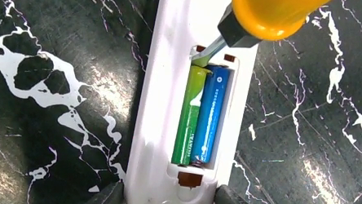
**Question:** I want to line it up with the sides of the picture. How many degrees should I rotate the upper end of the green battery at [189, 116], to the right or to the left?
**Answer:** turn it 12° to the left

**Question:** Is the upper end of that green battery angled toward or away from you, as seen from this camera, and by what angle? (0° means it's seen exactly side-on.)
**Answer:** 4° toward me

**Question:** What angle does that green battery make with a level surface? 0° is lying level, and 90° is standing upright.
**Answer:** 3°

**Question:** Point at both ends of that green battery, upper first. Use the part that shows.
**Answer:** [199, 66] and [178, 164]

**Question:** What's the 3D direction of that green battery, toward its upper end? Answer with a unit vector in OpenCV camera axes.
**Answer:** (0.20, -0.98, -0.03)

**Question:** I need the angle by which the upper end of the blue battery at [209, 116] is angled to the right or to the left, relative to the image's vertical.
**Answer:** 14° to the right

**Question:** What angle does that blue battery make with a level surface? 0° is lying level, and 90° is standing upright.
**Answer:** 2°

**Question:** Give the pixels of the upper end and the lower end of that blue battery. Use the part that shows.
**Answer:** [221, 66] and [197, 165]

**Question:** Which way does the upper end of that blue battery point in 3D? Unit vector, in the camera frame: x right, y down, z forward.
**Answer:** (0.22, -0.97, 0.02)

